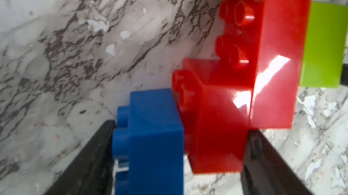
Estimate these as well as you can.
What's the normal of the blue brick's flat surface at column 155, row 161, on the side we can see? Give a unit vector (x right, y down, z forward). [0.15, 0.35, -0.92]
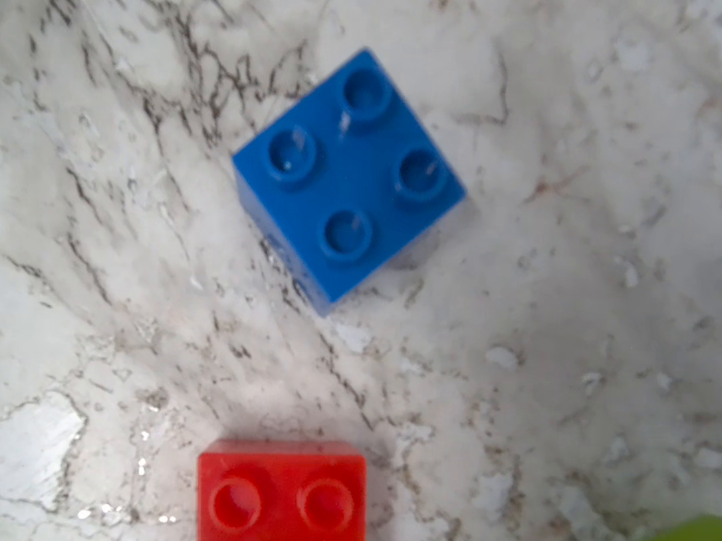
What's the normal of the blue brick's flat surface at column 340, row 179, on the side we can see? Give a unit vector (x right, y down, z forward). [0.21, -0.23, -0.95]
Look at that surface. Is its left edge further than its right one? No
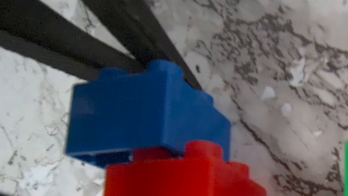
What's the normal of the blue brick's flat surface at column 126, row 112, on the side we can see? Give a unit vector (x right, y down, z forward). [-0.58, -0.38, -0.72]
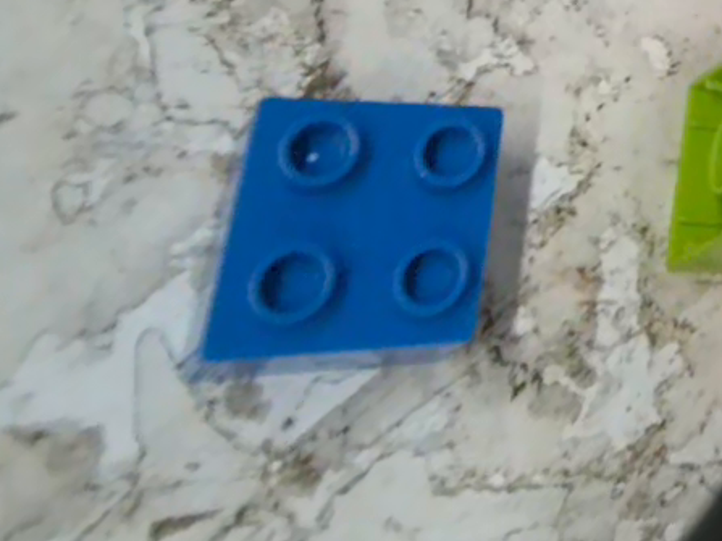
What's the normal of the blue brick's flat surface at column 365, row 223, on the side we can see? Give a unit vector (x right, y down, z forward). [0.19, -0.14, -0.97]
